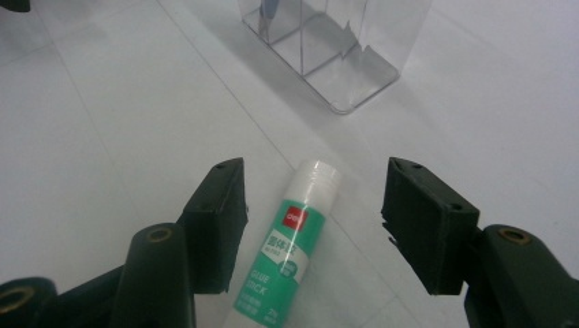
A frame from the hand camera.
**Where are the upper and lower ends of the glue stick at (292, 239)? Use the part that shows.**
(324, 163) and (255, 325)

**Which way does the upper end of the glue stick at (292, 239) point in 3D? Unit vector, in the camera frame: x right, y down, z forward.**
x=0.40, y=-0.84, z=0.38

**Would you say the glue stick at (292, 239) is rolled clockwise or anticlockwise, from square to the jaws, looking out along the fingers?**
Clockwise

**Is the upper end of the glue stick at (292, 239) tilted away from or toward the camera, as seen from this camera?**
Away

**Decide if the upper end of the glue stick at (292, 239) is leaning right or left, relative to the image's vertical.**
Right

